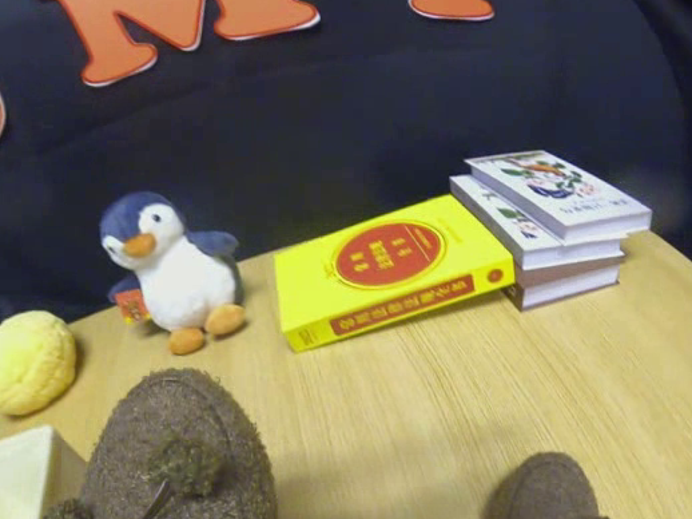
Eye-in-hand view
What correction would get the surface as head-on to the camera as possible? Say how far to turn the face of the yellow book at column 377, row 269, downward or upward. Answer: Turn it 52 degrees downward
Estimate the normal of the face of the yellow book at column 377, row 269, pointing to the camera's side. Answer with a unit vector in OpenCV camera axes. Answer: (-0.32, -0.77, -0.55)
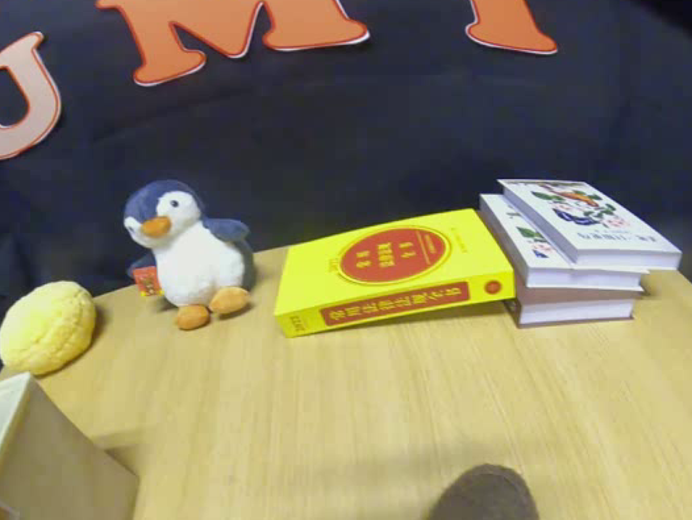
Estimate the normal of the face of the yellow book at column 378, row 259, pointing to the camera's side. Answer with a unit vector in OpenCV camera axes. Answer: (-0.30, -0.82, -0.49)
